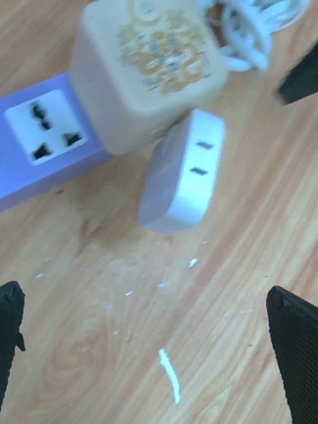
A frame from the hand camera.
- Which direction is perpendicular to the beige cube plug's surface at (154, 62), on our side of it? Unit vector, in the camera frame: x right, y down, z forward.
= x=0.29, y=-0.19, z=-0.94
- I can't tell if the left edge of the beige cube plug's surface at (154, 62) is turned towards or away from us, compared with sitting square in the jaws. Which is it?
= Towards
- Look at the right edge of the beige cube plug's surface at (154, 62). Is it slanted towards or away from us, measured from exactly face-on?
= Away
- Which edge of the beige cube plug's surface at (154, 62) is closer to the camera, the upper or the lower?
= Lower
